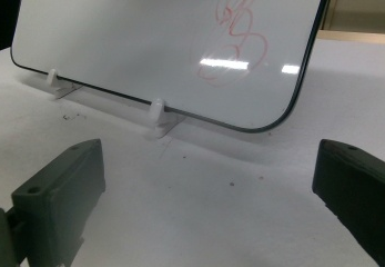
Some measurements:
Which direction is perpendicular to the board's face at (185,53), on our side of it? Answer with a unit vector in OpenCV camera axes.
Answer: x=-0.46, y=-0.04, z=-0.89
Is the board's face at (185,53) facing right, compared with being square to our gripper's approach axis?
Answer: no
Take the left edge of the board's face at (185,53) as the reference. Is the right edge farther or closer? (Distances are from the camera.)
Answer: closer
